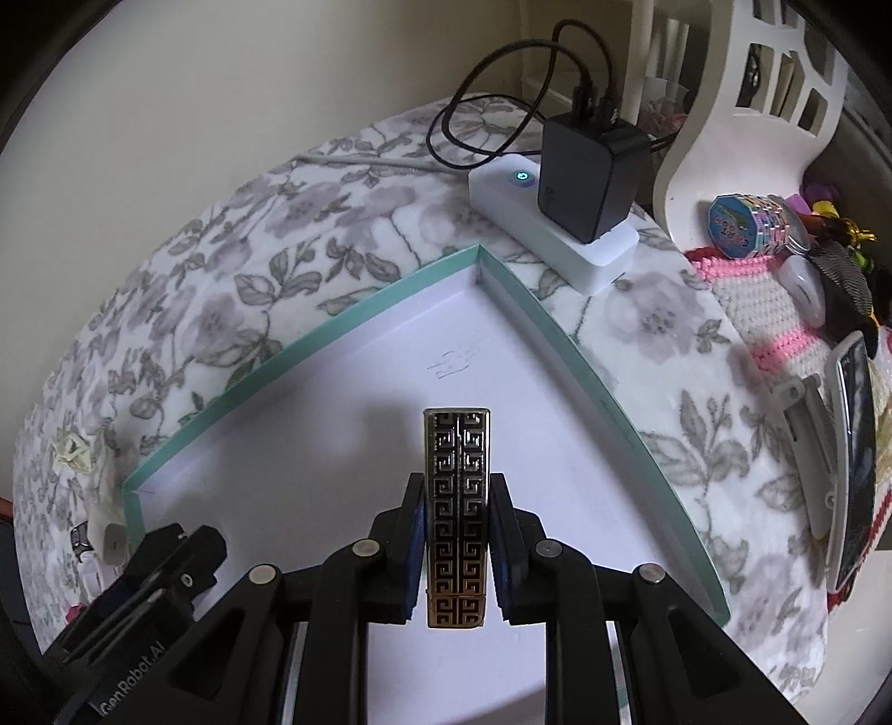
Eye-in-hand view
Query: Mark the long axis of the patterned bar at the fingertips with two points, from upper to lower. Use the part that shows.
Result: 461,408 and 454,628
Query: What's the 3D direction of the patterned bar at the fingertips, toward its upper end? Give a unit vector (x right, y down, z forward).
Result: [0.03, -0.98, 0.21]
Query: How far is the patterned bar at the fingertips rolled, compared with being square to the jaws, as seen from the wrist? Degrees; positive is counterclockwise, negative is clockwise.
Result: -2
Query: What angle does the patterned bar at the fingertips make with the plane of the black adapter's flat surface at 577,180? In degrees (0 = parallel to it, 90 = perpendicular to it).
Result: 43°
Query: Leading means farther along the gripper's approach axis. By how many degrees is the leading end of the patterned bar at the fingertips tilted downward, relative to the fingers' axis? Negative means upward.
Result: -68
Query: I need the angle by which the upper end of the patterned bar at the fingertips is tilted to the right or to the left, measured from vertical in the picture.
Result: to the right by 2°
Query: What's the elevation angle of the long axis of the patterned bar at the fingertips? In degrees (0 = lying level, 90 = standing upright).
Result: 13°
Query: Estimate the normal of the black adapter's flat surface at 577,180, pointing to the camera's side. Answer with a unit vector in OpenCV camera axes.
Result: [-0.76, 0.63, -0.16]
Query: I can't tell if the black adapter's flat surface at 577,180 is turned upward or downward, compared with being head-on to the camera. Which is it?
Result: downward
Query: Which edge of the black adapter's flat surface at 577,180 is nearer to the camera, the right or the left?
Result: the right edge
